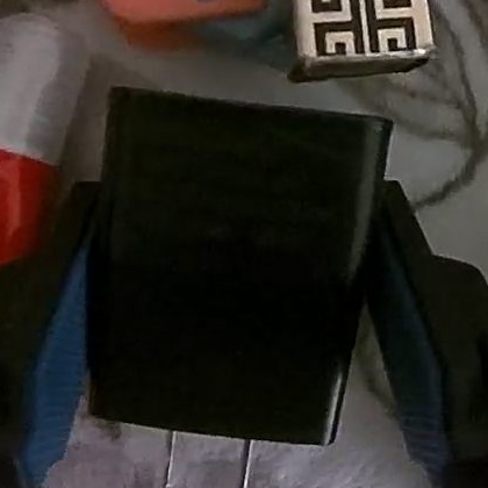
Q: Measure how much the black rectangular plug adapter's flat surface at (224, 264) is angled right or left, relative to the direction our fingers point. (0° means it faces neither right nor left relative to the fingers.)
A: 1° left
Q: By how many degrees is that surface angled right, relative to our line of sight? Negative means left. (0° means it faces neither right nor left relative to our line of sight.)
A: -1
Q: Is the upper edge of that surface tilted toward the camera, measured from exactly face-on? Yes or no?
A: yes
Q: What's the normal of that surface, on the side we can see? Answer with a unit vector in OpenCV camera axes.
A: x=0.01, y=0.23, z=-0.97
